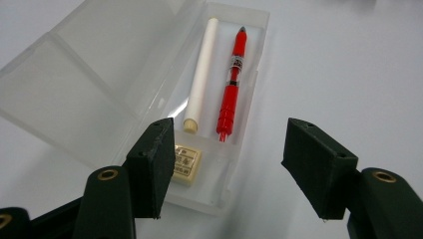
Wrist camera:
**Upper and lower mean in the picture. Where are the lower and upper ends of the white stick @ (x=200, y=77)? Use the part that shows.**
(x=189, y=132) and (x=213, y=17)

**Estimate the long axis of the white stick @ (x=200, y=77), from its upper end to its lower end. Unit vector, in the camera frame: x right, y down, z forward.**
x=-0.12, y=0.82, z=-0.56

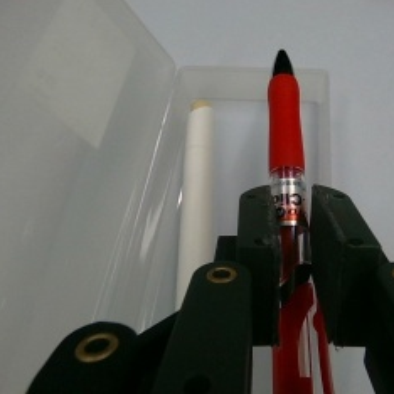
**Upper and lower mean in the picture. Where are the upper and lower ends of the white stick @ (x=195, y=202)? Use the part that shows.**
(x=201, y=100) and (x=189, y=307)

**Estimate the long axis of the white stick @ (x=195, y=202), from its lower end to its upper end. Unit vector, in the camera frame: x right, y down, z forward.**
x=0.05, y=-0.87, z=0.48

